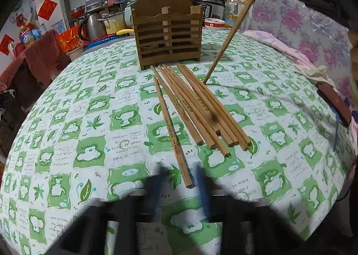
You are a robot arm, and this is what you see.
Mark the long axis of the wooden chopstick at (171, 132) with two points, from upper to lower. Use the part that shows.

(154, 77) and (190, 187)

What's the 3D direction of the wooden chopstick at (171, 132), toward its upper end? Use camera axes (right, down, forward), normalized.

(-0.27, -0.72, 0.64)

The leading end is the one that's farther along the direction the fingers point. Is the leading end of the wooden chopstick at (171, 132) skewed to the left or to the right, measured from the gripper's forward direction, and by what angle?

left by 19°

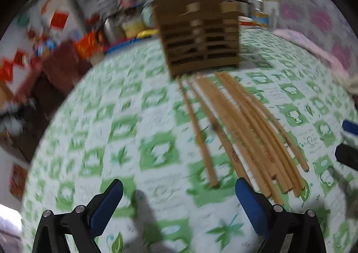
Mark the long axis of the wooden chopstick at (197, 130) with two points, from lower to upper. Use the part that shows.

(215, 186) and (177, 76)

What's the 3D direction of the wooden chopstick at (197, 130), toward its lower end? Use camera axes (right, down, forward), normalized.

(0.18, 0.72, -0.67)

